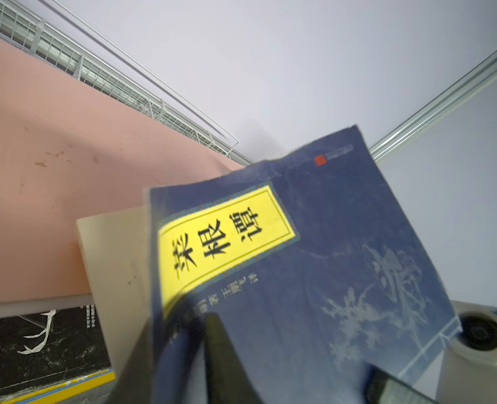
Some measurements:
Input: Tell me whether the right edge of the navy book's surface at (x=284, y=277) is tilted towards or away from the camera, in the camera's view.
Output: Away from the camera.
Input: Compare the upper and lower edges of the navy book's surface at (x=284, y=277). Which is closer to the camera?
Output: The lower edge.
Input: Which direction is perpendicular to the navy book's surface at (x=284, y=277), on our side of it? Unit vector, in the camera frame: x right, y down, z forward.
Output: x=0.55, y=-0.39, z=-0.74
